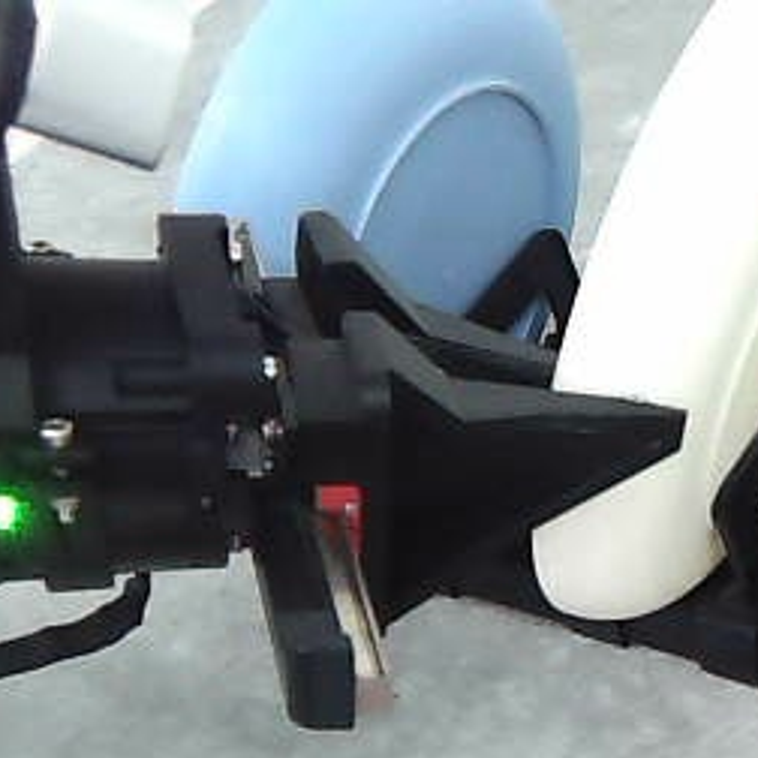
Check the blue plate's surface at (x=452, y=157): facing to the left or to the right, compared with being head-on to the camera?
right
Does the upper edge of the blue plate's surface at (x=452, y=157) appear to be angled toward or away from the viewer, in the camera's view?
toward
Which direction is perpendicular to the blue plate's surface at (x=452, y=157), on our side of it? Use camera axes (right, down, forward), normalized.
[0.75, 0.34, -0.57]
